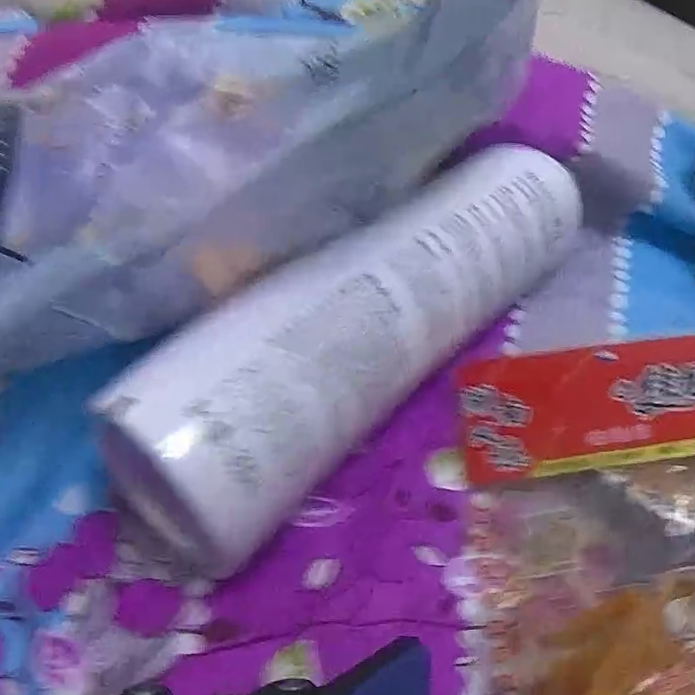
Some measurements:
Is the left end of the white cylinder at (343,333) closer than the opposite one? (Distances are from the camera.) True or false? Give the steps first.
Ends: left (140,518); right (570,175)
Axis, right to left (right, down, forward): (-0.65, 0.51, -0.56)
Result: true
